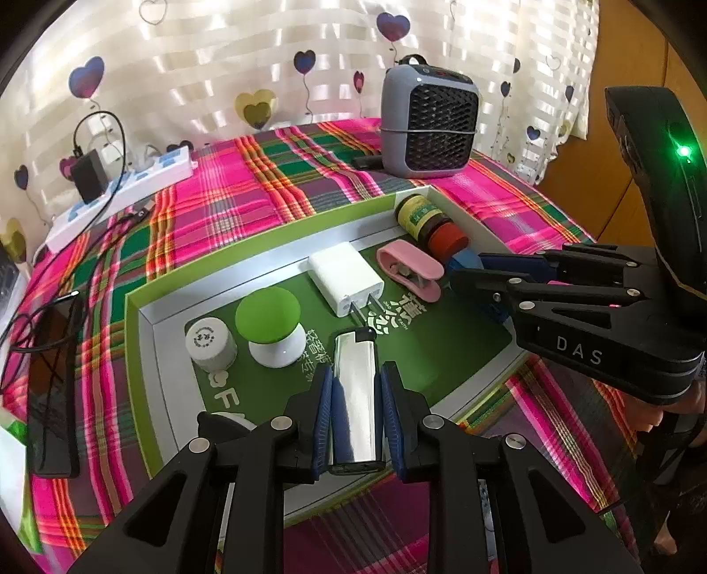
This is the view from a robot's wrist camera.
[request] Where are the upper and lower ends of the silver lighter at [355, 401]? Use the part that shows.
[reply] [353, 327] and [358, 474]
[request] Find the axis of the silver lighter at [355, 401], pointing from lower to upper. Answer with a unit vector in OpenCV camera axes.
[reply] x=-0.03, y=-0.63, z=0.77
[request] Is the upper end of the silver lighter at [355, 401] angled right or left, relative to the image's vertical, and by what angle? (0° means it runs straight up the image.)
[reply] Left by 2 degrees.
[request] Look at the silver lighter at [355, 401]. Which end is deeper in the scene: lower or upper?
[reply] Upper.
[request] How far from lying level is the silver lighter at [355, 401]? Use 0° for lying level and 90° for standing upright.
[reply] 11 degrees.
